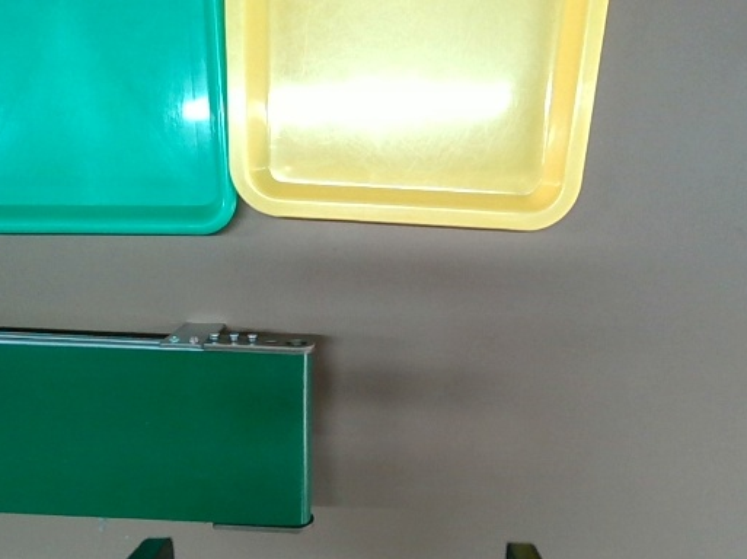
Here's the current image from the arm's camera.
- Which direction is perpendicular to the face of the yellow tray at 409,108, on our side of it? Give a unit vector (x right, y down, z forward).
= x=-0.04, y=0.19, z=-0.98
